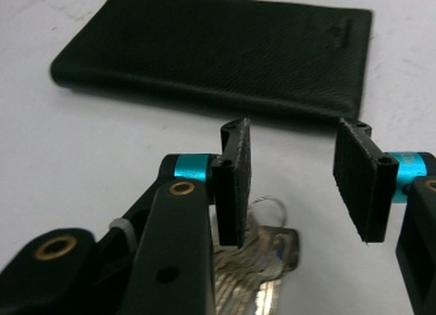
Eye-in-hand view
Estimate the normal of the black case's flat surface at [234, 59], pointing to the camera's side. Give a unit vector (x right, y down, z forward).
x=-0.24, y=-0.46, z=-0.86
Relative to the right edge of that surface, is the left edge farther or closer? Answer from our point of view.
farther
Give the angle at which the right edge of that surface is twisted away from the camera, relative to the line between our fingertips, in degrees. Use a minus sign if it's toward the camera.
-5
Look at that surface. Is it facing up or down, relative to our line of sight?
up
